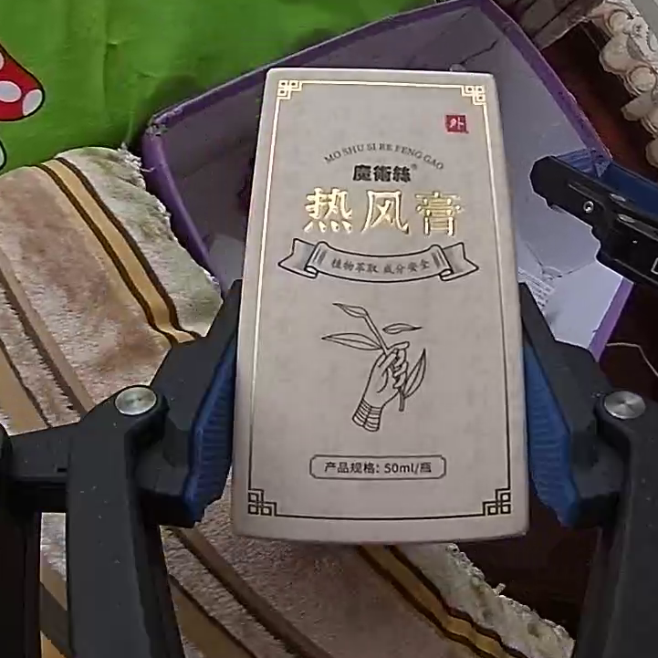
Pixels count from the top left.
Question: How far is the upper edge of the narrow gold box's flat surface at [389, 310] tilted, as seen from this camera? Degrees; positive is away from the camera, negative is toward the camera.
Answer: 9

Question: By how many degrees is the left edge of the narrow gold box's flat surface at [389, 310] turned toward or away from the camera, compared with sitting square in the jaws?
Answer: 2° toward

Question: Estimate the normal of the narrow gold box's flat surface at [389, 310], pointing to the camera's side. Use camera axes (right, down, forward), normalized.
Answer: (-0.03, -0.12, -0.99)

